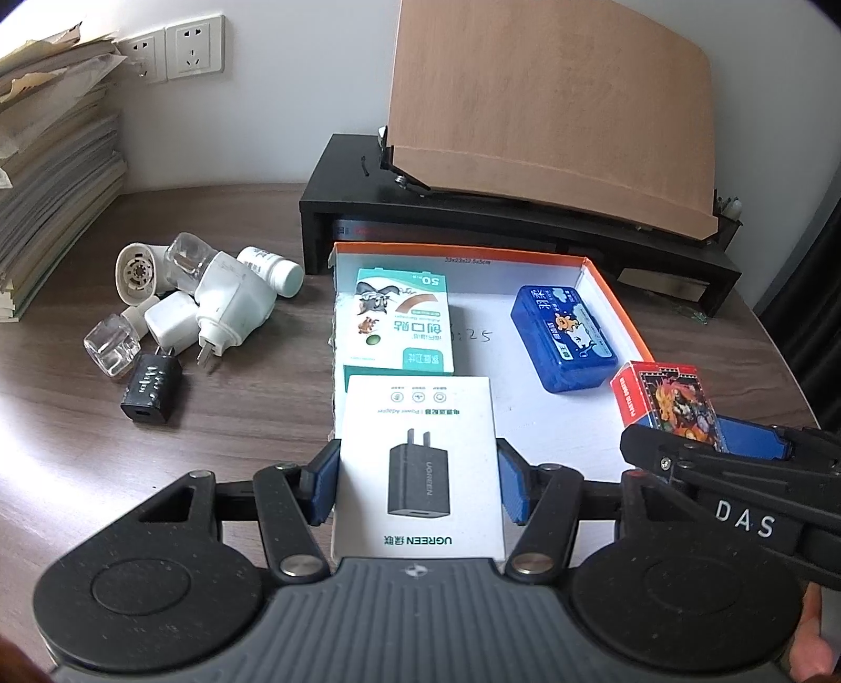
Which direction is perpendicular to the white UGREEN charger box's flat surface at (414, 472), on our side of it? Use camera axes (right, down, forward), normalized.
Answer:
[0.00, -0.66, -0.75]
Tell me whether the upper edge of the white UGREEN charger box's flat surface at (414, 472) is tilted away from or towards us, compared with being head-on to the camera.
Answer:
away from us
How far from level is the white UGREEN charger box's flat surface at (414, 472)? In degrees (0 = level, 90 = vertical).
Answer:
7 deg
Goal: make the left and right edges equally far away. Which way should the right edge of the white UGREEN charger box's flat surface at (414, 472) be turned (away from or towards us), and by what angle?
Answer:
0 deg
